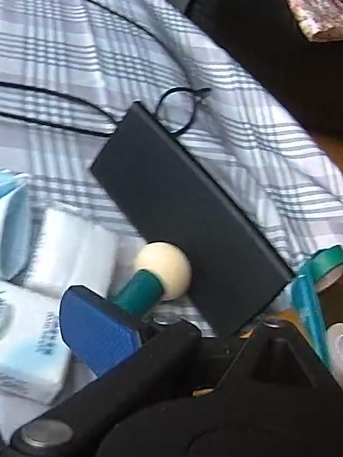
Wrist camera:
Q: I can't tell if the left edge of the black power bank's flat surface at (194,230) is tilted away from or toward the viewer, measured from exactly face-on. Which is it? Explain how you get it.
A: Normal (right, down, forward): [-0.48, 0.10, -0.87]
Result: away
